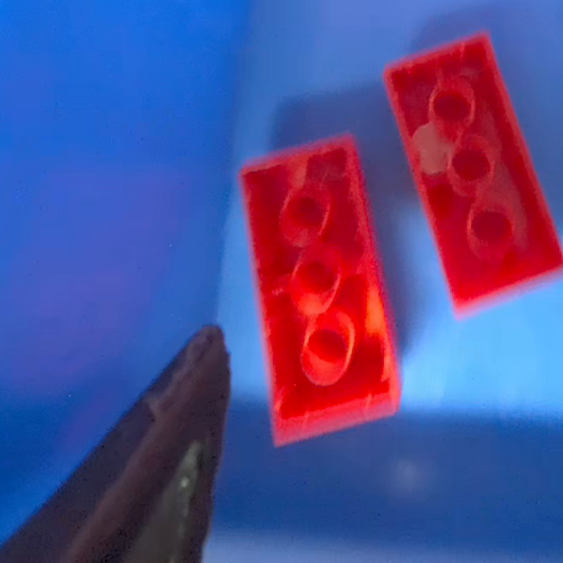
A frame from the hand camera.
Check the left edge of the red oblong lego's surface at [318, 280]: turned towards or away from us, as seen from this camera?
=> Away from us
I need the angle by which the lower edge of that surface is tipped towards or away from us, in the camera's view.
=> Away from us by 6 deg
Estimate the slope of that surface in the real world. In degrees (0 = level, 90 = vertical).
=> 2 deg
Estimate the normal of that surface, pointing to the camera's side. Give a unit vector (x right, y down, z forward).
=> (-0.20, 0.11, -0.97)
